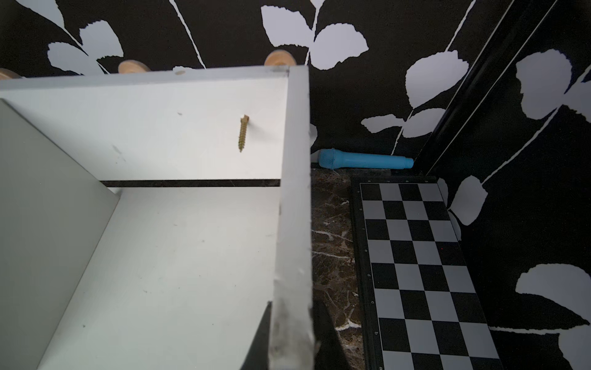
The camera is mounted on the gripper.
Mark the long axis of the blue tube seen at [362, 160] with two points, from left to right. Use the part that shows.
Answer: [318, 158] and [413, 163]
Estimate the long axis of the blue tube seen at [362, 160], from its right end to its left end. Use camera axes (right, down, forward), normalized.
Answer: (-1.00, -0.04, -0.06)
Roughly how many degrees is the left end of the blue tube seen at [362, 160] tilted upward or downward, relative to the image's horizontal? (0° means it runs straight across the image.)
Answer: Upward by 3 degrees
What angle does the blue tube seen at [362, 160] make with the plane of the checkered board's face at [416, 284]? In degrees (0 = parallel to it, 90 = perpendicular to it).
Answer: 8 degrees
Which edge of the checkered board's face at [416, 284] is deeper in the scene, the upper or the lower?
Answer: The upper edge
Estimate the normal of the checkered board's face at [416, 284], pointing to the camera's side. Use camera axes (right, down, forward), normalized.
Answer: (-0.07, -0.55, -0.83)
